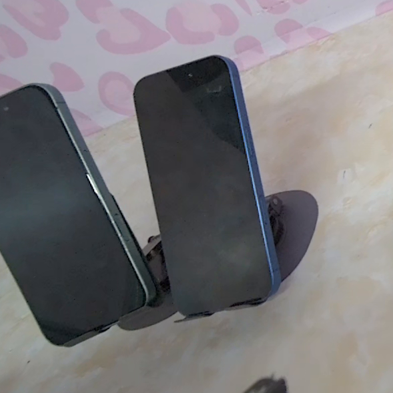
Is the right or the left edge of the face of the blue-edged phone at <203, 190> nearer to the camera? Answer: The right edge.
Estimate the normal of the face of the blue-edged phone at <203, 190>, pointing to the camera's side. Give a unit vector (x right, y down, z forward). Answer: [-0.66, 0.07, -0.75]
